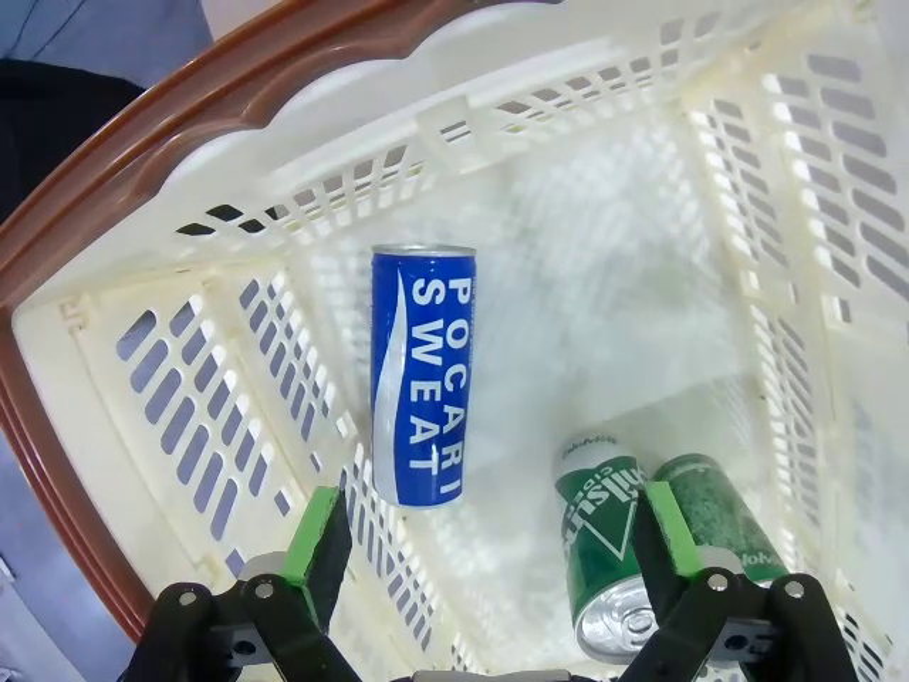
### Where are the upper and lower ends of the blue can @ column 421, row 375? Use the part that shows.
column 424, row 244 and column 419, row 506

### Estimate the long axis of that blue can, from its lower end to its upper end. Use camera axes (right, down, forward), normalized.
x=0.03, y=-0.98, z=-0.19

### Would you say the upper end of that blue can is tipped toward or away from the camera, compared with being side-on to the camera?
Toward

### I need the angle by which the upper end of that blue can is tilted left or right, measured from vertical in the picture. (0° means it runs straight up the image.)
1 degree right

